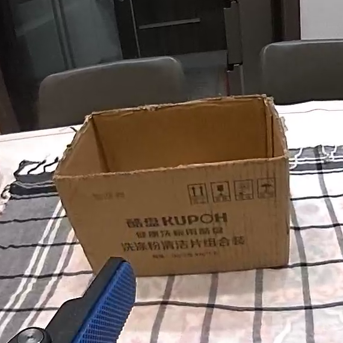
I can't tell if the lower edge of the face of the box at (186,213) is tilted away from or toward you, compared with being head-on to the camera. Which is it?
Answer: away
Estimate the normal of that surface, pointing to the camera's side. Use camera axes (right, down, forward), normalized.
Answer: [-0.11, 0.58, -0.81]
